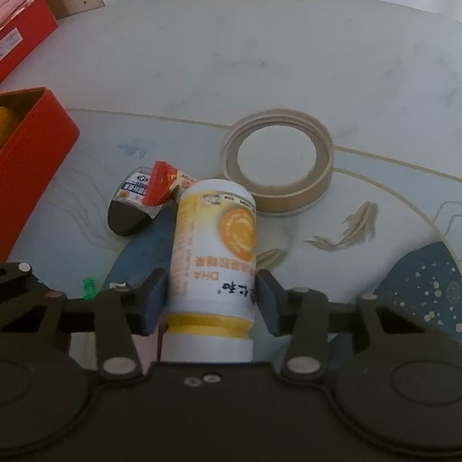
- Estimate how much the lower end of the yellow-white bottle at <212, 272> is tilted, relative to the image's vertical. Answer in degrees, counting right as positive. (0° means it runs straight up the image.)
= -3
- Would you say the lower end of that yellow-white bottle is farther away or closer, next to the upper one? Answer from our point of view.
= closer
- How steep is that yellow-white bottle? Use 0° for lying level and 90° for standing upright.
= 4°
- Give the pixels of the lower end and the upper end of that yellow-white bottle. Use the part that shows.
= <206, 366> and <217, 179>
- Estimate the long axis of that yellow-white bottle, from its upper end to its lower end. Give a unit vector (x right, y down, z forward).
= (-0.03, 0.93, -0.38)
